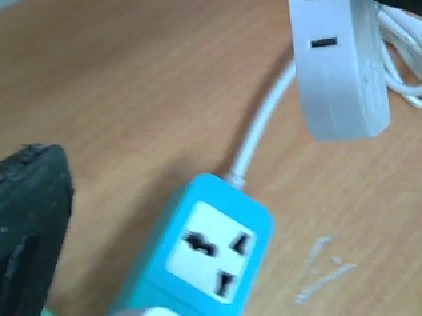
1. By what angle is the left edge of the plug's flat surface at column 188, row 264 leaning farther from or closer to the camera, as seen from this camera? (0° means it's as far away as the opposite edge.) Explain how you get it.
Normal (right, down, forward): x=0.36, y=-0.25, z=-0.90
Result: closer by 19 degrees
